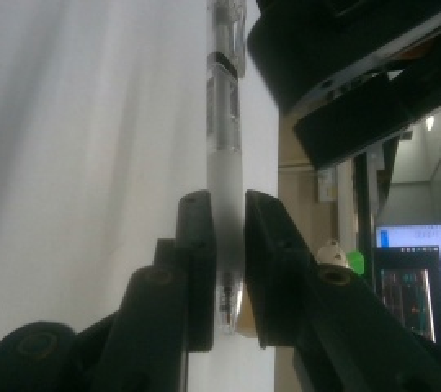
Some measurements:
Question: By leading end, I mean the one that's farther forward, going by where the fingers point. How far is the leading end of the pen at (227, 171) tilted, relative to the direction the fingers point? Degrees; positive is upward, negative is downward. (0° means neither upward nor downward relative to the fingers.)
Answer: 54

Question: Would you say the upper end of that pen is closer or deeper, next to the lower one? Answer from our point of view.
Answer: Deeper.

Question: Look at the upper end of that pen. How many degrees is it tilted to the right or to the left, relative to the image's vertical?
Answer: 1° left.

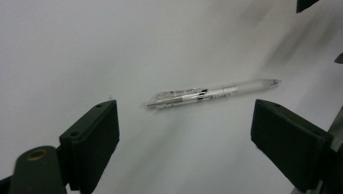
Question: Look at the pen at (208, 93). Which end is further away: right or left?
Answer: Right.

